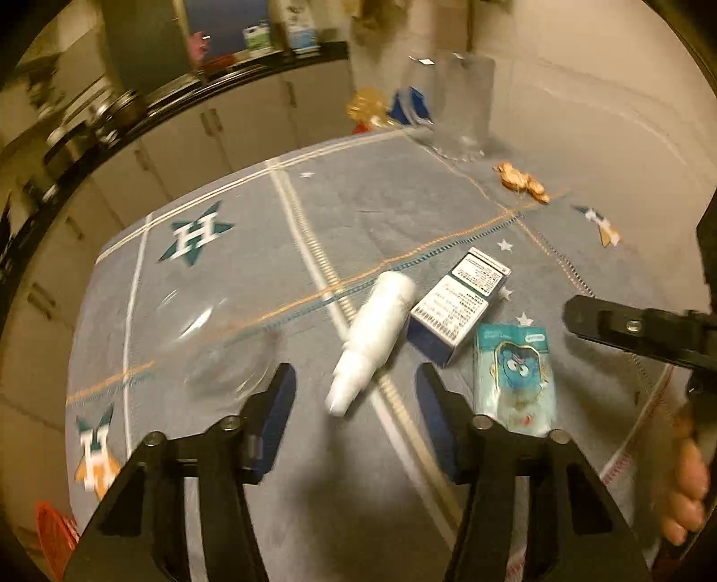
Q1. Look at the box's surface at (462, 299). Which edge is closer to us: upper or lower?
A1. the lower edge

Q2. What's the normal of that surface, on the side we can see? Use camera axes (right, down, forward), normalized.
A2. x=-0.09, y=-0.59, z=-0.81

